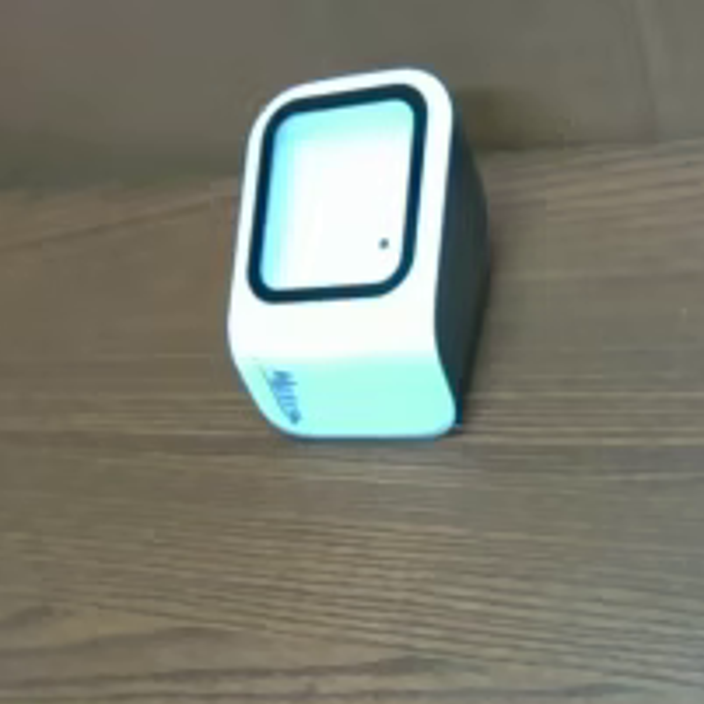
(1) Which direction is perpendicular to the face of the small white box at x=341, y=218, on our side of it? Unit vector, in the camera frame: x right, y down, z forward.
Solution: [-0.42, -0.33, -0.85]
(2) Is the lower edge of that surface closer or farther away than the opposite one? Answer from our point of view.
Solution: Closer
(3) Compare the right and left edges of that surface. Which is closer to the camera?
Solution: The right edge
